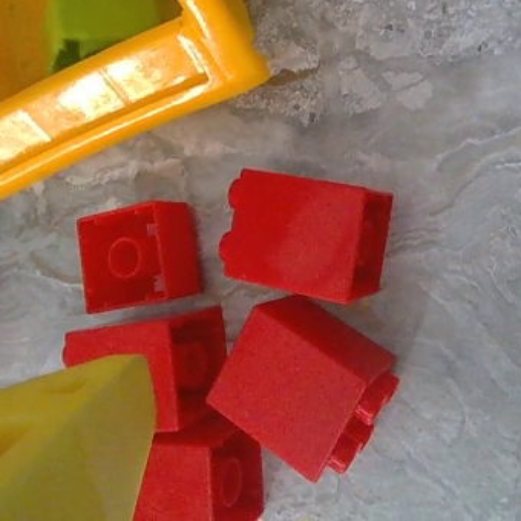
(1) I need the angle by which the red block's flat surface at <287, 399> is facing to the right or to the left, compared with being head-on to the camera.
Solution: 24 degrees left.
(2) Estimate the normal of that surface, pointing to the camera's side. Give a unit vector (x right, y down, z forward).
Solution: [-0.44, 0.06, -0.90]
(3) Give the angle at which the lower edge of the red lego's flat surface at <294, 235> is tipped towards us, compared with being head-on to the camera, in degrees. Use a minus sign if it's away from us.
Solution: -1
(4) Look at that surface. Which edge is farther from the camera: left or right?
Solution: Left.
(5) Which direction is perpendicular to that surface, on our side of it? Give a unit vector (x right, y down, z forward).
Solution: [-0.44, 0.06, -0.90]
